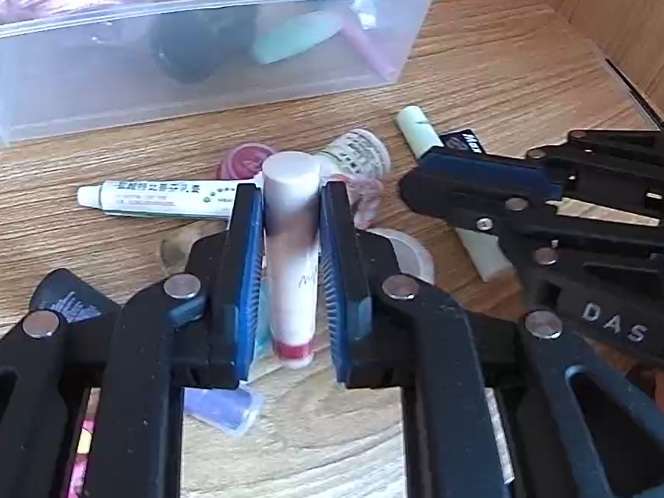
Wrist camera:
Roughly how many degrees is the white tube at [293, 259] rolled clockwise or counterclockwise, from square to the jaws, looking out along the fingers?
1 degree counterclockwise
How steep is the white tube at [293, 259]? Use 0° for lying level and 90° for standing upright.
67 degrees
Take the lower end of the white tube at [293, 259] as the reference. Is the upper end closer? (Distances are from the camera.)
Yes
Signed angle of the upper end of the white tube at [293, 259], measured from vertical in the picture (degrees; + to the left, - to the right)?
0
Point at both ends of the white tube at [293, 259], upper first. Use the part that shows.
[292, 151] and [293, 366]
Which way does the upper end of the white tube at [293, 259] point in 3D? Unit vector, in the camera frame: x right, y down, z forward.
[0.04, -0.76, -0.65]
